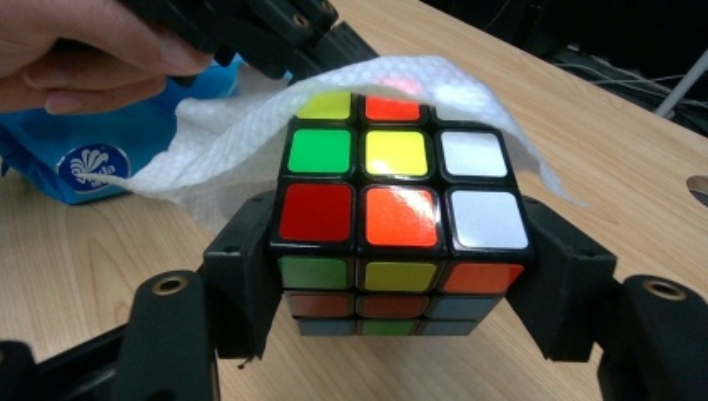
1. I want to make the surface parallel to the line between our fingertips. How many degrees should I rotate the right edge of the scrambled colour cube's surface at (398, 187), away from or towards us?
Turn it 3 degrees towards us.
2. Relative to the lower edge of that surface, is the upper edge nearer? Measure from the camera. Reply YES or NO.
NO
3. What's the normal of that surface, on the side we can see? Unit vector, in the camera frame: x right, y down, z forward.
(0.05, -0.59, -0.81)
